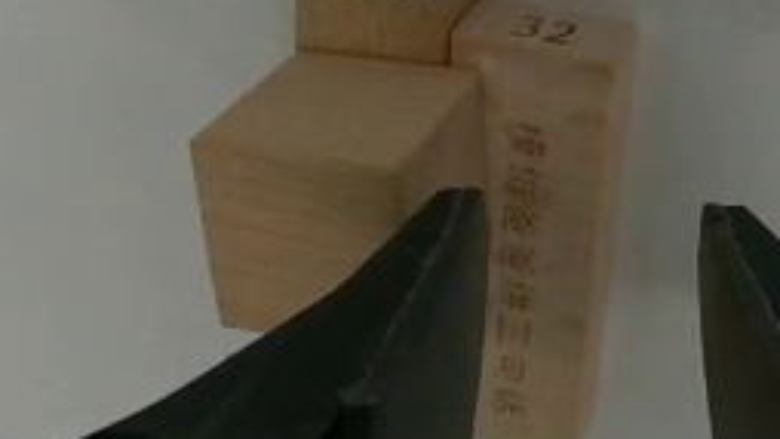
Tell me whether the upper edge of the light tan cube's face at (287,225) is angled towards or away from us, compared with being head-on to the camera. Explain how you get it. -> Normal (right, down, forward): [-0.39, 0.50, -0.77]
Result: towards
